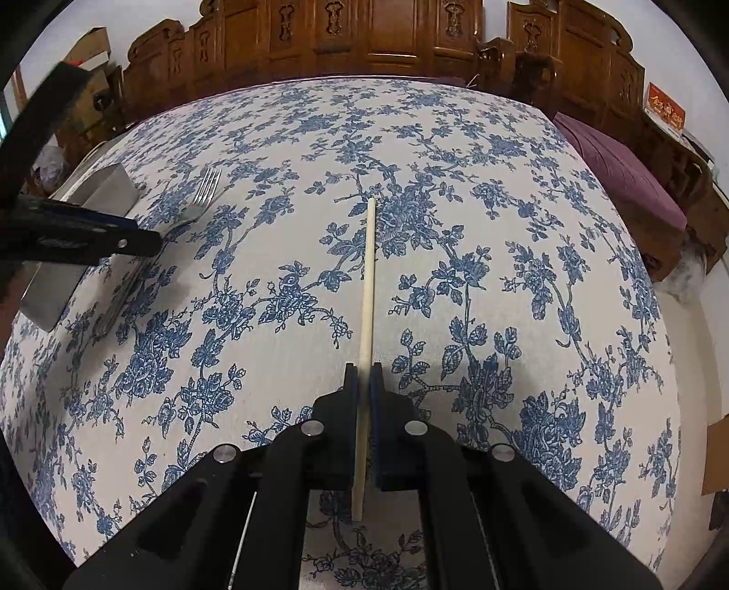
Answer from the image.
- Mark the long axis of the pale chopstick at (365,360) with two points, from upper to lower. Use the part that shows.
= (371,197) and (358,521)
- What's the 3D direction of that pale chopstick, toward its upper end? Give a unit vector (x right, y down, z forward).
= (0.04, -0.86, 0.51)
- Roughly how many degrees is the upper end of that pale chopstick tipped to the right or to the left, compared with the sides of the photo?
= To the right by 2 deg
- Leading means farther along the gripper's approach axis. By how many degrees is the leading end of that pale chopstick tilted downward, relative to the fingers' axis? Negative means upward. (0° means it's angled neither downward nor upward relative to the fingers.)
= -46
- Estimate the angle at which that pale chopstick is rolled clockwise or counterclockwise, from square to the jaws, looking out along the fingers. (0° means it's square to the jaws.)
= Clockwise by 3 deg
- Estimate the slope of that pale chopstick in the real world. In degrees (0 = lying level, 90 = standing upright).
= 3 deg
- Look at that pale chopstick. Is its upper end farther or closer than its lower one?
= Farther
